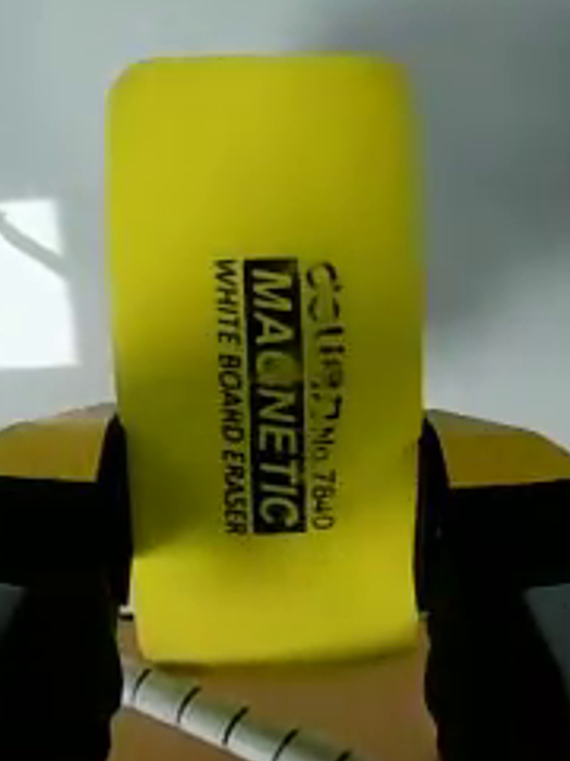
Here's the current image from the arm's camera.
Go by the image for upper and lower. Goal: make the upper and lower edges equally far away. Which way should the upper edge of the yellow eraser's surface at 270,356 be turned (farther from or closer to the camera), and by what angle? Turn it 11° farther from the camera
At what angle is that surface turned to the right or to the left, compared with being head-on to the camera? 0°
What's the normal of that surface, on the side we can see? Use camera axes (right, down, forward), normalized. x=0.03, y=0.23, z=-0.97
